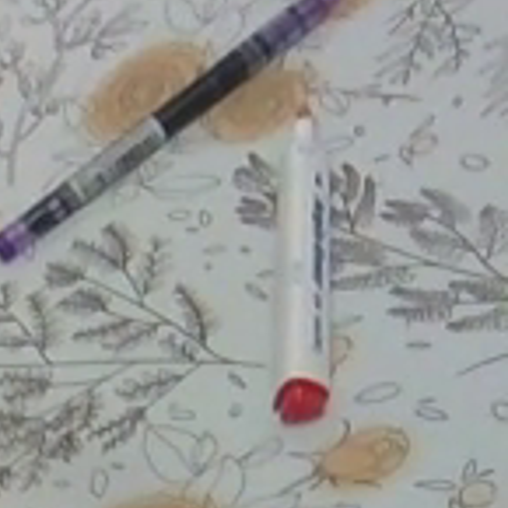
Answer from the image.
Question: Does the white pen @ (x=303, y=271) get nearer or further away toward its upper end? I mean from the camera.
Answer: Further away

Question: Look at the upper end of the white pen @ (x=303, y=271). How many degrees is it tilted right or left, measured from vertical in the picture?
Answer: 0°

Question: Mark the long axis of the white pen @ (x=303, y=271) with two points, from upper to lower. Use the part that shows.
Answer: (x=303, y=113) and (x=303, y=420)

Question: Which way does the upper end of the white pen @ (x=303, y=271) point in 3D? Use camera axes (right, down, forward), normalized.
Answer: x=-0.06, y=-0.72, z=0.69

